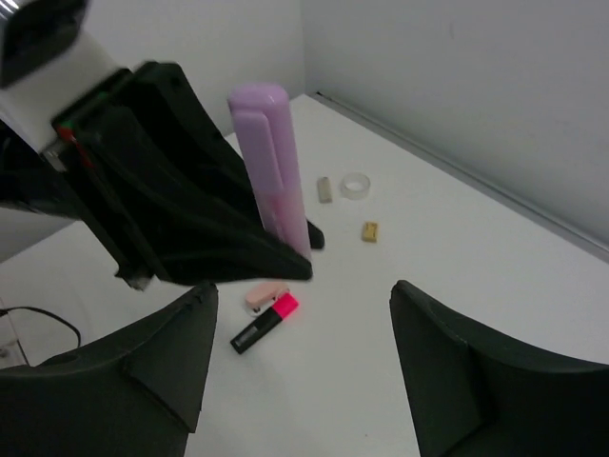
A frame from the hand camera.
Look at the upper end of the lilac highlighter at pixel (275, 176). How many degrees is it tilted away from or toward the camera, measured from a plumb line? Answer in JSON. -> {"direction": "away", "degrees": 5}
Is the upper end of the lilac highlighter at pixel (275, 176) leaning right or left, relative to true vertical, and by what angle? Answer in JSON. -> {"direction": "left", "degrees": 4}
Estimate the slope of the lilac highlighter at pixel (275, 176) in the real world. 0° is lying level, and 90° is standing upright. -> 83 deg
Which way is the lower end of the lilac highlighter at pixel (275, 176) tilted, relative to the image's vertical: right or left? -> right
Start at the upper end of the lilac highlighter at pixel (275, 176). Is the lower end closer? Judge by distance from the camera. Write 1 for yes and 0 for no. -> 0
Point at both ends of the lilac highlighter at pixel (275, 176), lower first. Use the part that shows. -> (297, 262) and (252, 83)
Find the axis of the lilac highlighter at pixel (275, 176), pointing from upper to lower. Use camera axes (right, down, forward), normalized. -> (0.14, 0.68, 0.72)
